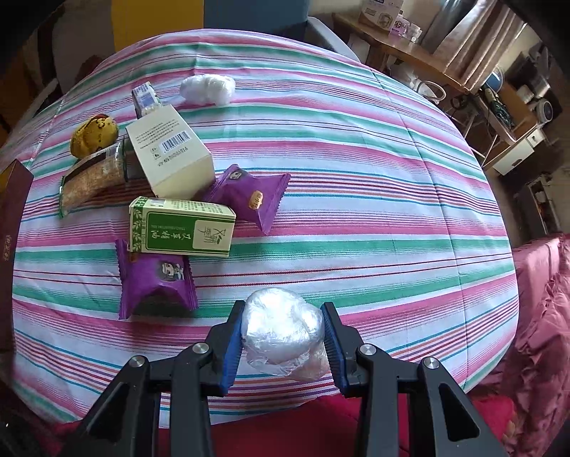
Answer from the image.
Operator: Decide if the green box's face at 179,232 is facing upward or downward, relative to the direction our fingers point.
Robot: downward
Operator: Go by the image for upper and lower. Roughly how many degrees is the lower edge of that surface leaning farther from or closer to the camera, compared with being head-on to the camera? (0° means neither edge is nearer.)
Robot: 18 deg farther from the camera
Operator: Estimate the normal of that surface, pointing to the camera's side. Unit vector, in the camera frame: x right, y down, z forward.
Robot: [0.44, 0.31, -0.85]
